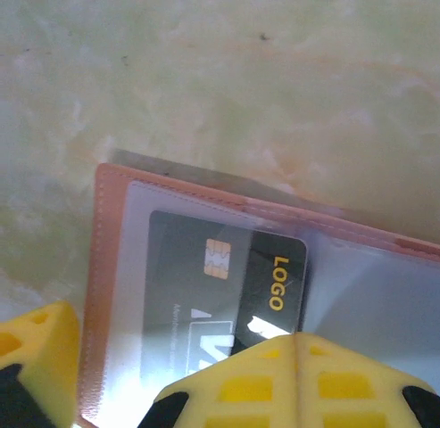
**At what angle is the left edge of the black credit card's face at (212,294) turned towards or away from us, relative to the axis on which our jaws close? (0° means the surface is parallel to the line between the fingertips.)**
Away from us by 20°.

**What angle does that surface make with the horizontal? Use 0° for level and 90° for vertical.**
1°.

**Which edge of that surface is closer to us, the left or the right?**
The right edge.

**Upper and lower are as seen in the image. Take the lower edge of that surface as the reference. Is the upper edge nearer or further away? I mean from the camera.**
Nearer.

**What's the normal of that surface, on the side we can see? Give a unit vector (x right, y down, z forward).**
[-0.53, 0.08, -0.85]

